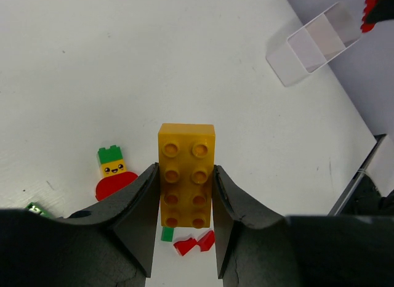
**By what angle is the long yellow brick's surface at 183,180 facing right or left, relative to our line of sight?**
4° left.

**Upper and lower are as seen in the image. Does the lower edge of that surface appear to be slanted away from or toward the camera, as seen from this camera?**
Away from the camera.

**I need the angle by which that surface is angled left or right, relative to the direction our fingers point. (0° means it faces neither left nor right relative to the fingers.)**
0°.

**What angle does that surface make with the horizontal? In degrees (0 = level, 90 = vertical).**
42°.

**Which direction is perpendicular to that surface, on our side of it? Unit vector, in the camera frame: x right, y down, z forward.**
[-0.01, 0.35, -0.94]

